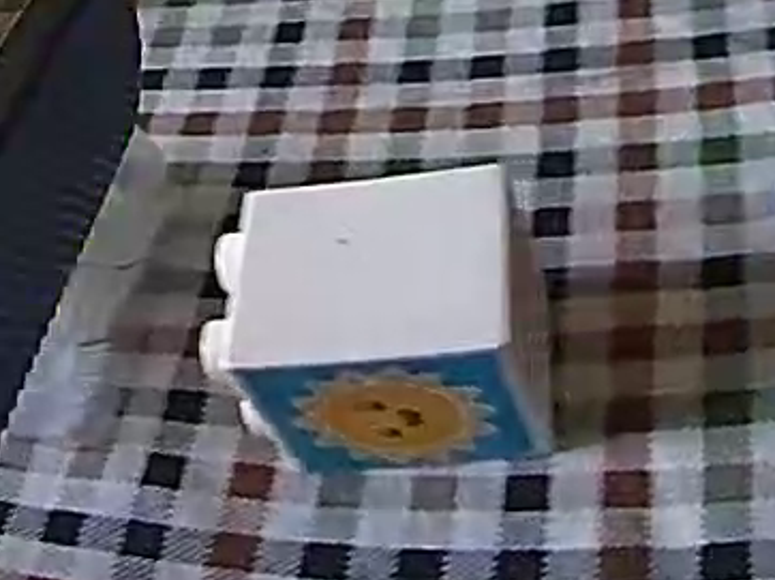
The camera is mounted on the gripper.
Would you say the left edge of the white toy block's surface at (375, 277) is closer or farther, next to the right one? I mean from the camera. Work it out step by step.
Normal (right, down, forward): (-0.25, -0.54, -0.80)
Result: farther
